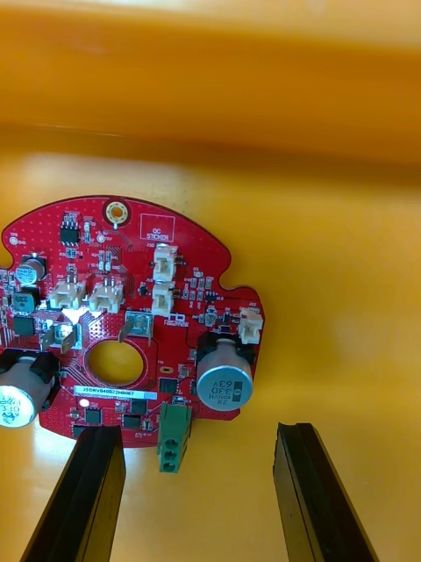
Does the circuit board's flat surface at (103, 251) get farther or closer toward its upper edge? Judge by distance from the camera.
closer

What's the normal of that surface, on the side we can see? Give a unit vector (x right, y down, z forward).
[0.02, 0.36, -0.93]

